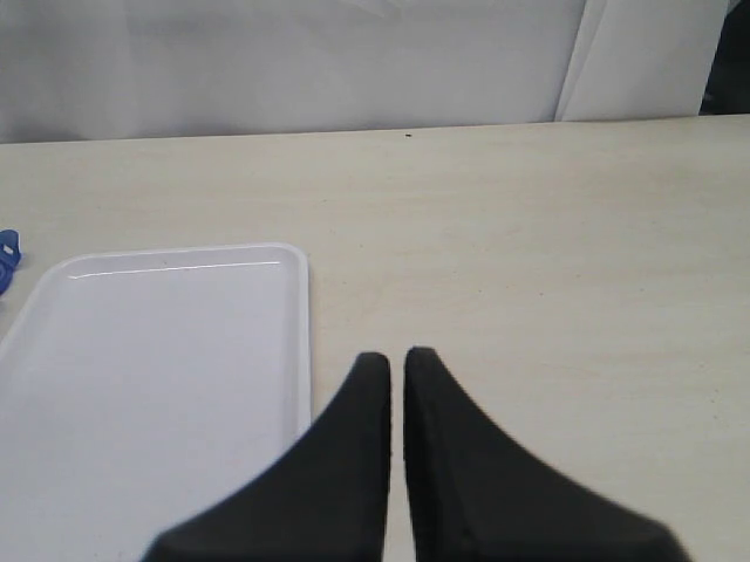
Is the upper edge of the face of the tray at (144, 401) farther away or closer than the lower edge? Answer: Farther away
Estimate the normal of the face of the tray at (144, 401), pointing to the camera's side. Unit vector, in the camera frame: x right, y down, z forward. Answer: [0.01, -0.79, -0.62]
